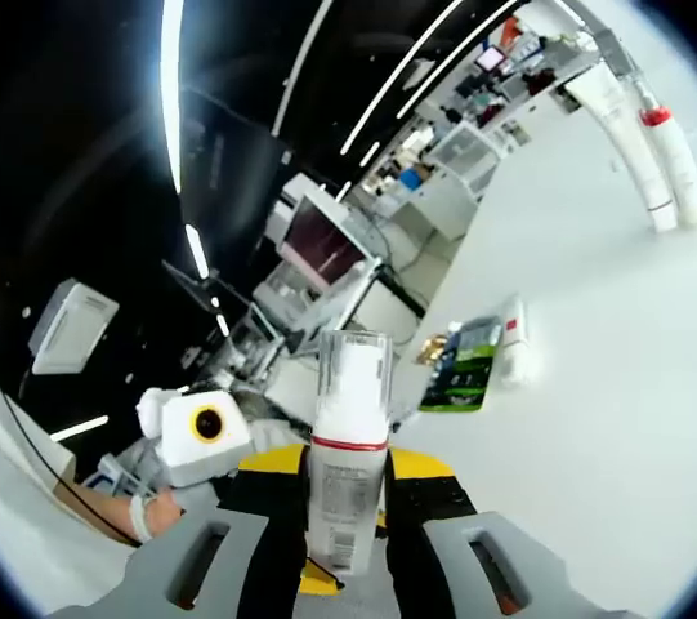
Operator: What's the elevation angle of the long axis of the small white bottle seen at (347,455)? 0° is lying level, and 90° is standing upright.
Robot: 33 degrees
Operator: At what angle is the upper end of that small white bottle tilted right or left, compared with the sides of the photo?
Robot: 5 degrees right
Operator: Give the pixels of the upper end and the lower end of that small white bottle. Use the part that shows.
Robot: (357,332) and (336,575)
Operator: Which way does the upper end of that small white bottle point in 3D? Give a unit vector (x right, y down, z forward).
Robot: (0.08, -0.99, 0.12)
